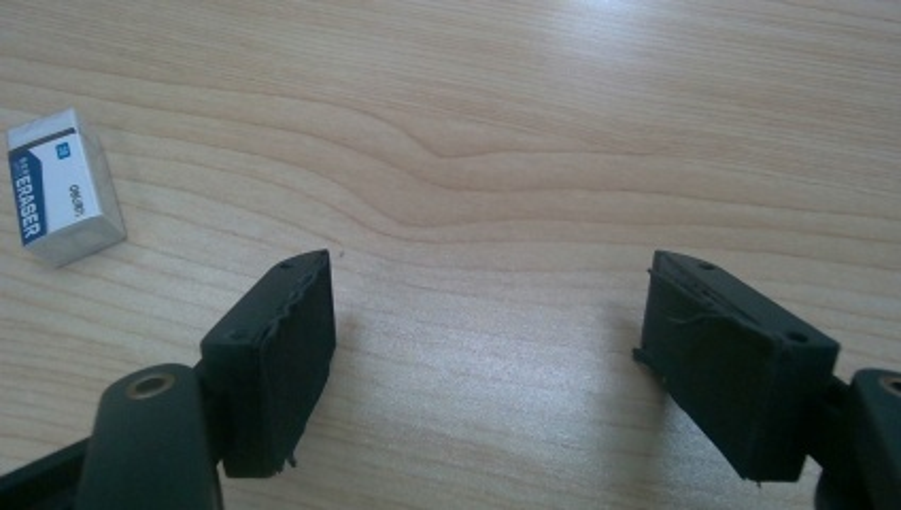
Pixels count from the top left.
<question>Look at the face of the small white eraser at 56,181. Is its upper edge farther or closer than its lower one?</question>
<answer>Farther</answer>
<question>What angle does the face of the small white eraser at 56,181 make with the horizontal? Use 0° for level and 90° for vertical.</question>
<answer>1 degree</answer>
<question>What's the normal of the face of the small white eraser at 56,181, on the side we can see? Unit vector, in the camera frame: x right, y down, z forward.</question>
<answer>[0.01, -0.50, -0.87]</answer>
